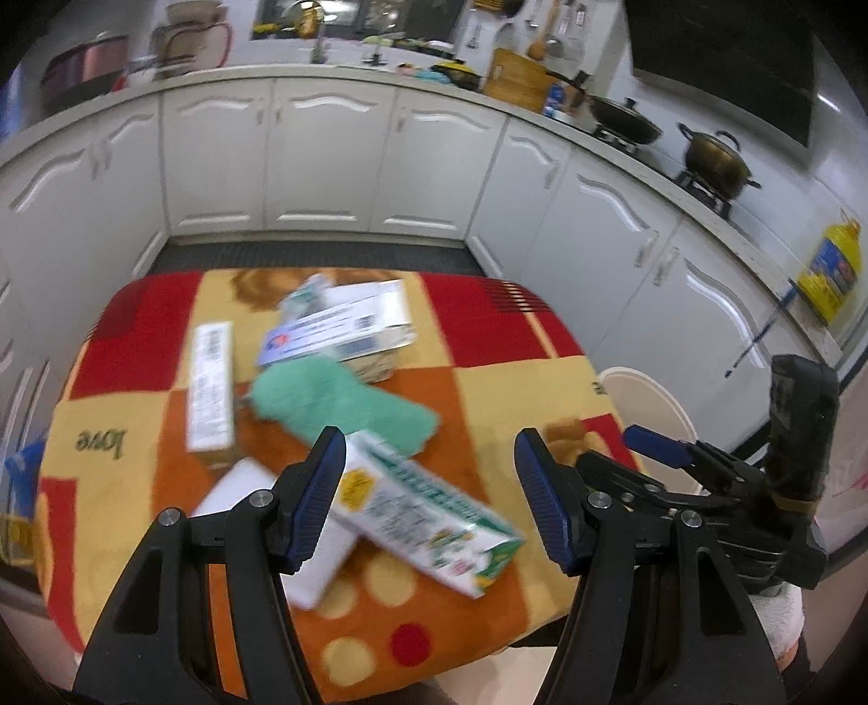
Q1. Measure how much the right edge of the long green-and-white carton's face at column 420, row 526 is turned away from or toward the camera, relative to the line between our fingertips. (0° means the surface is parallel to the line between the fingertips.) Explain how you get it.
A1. Normal (right, down, forward): (-0.13, -0.09, -0.99)
Line between the fingertips: (1.00, 0.01, 0.03)
Result: toward by 9 degrees

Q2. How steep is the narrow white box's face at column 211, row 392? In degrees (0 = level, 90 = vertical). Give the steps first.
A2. Normal (right, down, forward): (0.29, -0.65, -0.70)
Up: (0.25, -0.67, -0.69)
Result: 2 degrees

